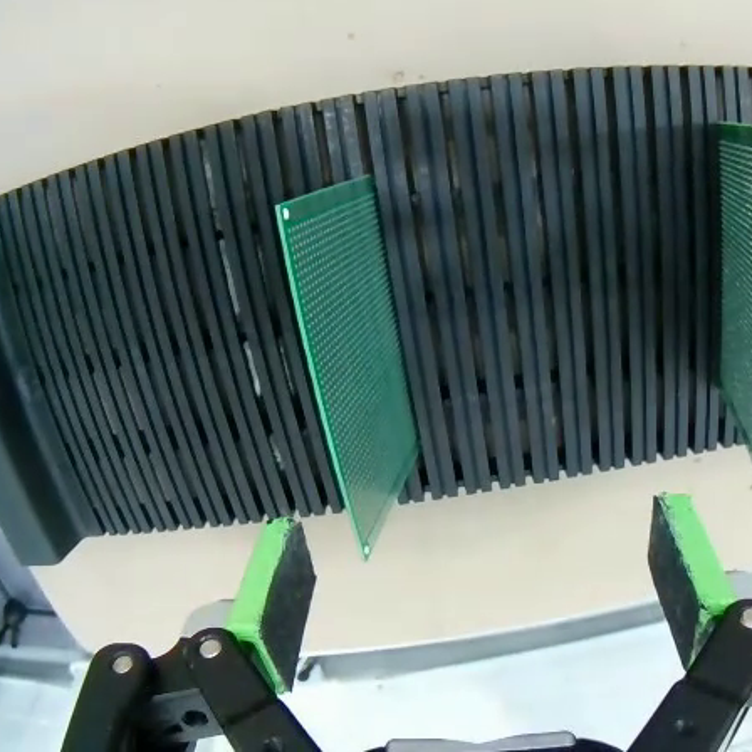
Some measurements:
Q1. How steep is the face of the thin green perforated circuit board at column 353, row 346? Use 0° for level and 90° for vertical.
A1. 75 deg

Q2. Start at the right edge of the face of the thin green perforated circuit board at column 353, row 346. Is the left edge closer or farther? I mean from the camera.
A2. closer

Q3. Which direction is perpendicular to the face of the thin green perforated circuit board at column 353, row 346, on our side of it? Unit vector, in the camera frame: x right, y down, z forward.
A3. (0.93, -0.05, -0.36)

